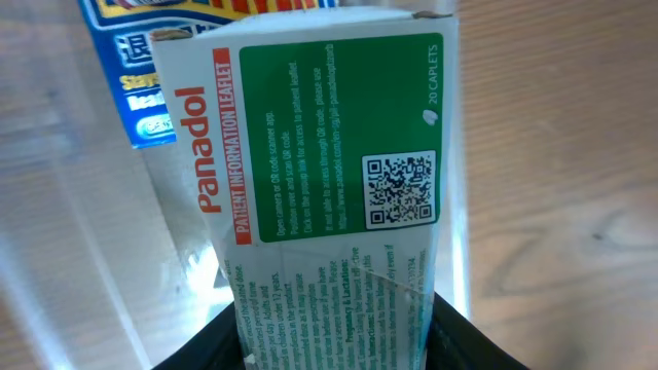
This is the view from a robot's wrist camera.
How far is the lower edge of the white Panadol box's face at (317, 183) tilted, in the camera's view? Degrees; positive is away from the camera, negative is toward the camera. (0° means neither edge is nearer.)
15
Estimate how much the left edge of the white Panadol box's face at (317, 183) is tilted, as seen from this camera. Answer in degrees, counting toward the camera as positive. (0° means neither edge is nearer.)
0
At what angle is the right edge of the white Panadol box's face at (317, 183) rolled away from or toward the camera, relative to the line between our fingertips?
3 deg away.
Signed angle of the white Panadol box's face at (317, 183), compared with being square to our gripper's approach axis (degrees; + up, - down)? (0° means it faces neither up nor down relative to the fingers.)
11
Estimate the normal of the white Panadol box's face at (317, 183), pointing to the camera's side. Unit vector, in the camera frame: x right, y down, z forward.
[0.04, 0.27, -0.96]
